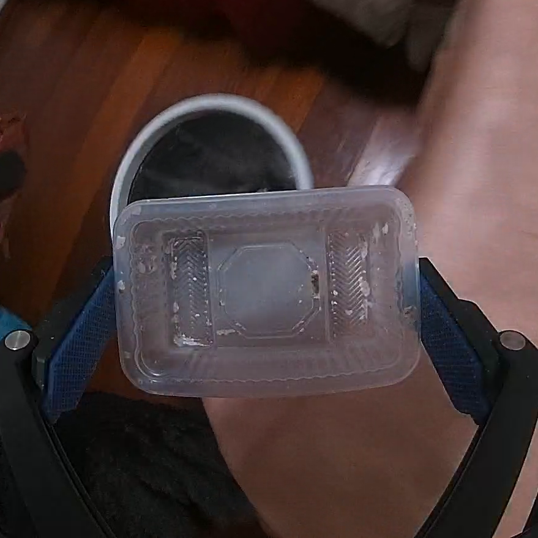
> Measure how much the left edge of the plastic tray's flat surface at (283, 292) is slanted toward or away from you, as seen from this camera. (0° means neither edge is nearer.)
2° away
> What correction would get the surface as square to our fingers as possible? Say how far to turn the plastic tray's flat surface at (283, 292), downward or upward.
turn it 27° down
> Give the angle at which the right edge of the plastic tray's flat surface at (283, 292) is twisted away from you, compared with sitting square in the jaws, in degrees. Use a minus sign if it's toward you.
-5
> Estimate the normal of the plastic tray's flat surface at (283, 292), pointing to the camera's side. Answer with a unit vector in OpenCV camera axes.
[-0.07, 0.07, -1.00]
